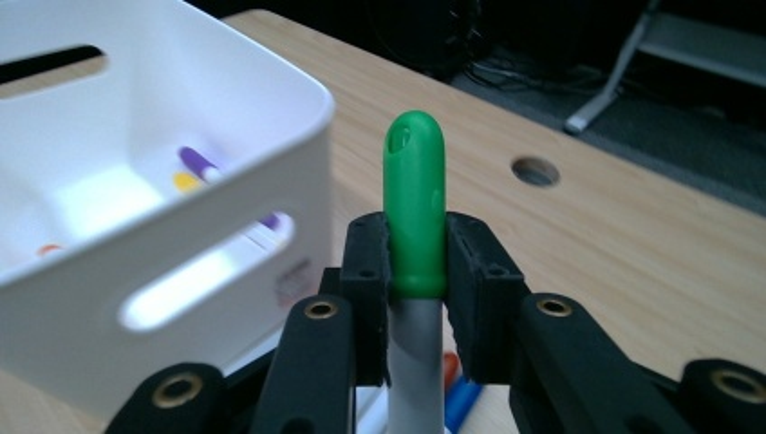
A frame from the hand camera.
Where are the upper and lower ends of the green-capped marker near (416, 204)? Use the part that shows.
(415, 111) and (417, 297)
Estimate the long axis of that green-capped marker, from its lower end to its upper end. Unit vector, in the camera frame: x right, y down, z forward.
[-0.01, -1.00, 0.05]
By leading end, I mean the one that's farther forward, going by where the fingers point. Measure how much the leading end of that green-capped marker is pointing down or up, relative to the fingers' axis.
69° up.
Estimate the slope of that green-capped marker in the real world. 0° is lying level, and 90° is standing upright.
41°.
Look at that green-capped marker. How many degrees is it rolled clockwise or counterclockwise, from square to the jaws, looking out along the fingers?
1° counterclockwise.
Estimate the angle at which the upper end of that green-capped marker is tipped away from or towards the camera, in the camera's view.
5° away.
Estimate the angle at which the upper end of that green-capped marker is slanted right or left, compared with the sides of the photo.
1° left.
